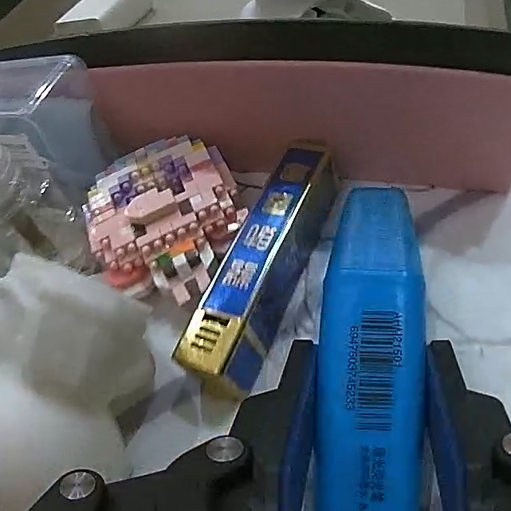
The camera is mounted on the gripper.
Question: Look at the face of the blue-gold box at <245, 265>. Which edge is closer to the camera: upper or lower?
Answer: lower

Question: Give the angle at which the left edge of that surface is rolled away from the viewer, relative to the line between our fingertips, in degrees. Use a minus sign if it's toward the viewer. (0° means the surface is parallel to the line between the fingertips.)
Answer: 4

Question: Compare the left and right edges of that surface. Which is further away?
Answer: left

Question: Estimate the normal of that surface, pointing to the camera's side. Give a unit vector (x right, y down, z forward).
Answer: (-0.24, -0.58, -0.78)

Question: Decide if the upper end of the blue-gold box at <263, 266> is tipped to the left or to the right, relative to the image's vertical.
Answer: right

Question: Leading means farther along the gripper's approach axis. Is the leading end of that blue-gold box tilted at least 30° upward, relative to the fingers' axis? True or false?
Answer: true

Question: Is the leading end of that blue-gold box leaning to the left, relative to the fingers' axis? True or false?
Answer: false

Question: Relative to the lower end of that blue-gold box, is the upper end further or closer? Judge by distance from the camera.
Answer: further

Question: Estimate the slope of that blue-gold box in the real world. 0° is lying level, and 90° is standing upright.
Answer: 0°

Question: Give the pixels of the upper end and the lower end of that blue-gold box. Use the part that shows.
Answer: <324, 146> and <205, 386>

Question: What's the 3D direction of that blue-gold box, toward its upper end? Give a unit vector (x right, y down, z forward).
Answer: (0.41, -0.79, 0.46)

